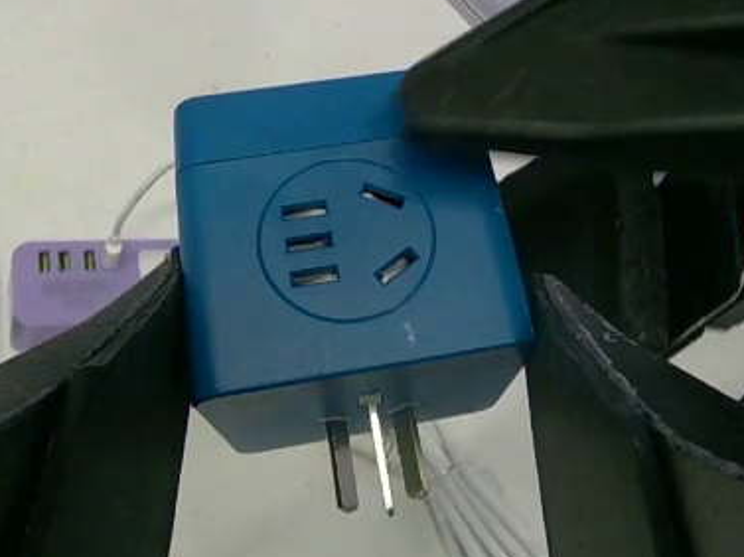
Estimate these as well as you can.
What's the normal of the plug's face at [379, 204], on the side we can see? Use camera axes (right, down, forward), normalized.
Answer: (0.00, -0.38, -0.93)
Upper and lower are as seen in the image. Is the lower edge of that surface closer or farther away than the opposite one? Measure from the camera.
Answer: Closer.
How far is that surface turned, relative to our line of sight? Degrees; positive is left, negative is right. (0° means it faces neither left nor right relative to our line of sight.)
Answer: 0
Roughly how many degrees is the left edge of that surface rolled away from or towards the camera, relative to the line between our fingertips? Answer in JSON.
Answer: {"direction": "towards", "degrees": 2}
